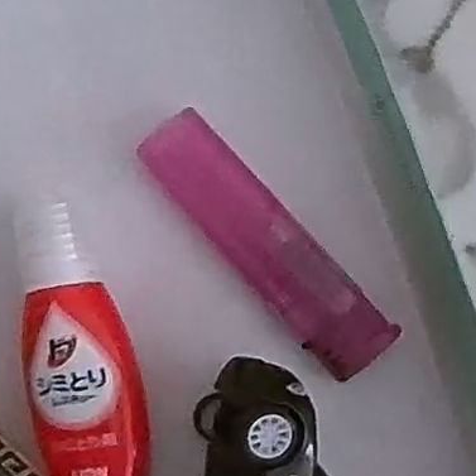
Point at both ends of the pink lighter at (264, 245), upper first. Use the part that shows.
(160, 125) and (370, 363)
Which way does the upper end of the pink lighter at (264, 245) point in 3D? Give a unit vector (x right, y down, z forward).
(-0.65, -0.76, 0.08)
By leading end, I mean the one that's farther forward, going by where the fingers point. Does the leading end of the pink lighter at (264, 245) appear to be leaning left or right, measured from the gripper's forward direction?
left
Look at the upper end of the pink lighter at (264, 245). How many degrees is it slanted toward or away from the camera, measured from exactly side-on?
away by 3°
